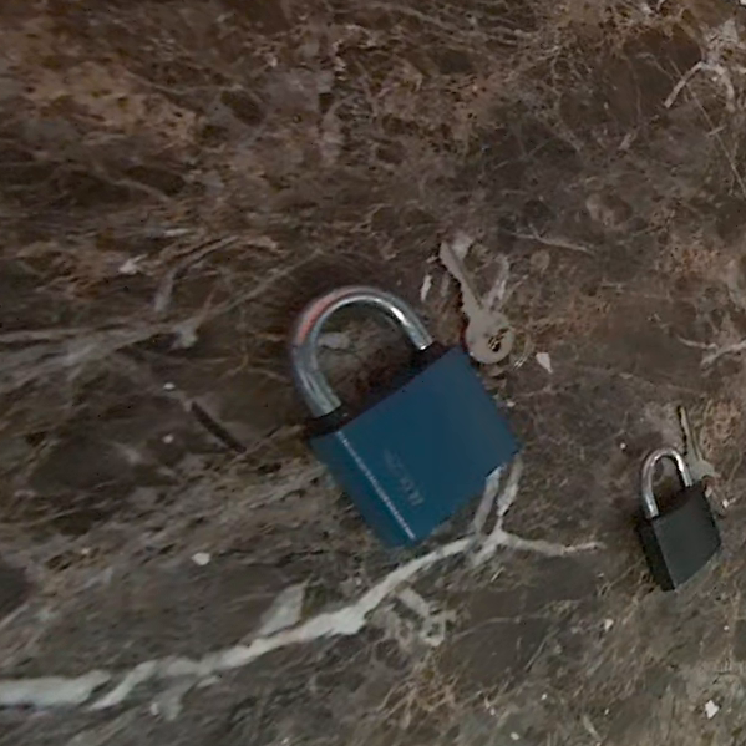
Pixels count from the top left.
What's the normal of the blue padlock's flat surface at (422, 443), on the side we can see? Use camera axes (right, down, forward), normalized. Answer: x=0.53, y=-0.12, z=-0.84
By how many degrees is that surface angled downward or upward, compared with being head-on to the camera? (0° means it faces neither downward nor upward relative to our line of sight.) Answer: 6° up
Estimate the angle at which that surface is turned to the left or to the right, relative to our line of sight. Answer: 34° right
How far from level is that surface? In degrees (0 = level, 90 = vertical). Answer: 2°
